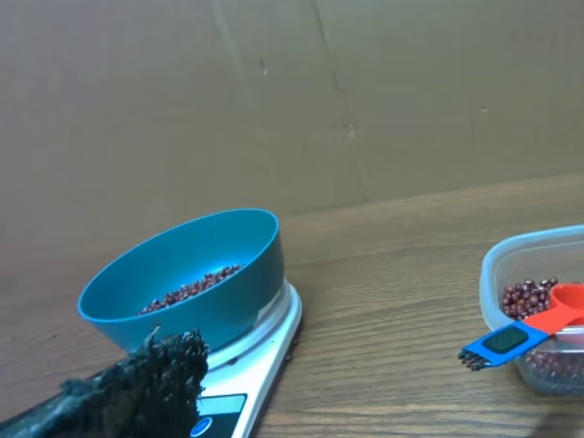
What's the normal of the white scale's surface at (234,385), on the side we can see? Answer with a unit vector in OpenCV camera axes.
[-0.31, -0.84, -0.45]
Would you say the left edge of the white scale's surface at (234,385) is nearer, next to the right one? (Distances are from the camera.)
No
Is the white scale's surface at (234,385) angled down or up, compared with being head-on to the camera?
Up
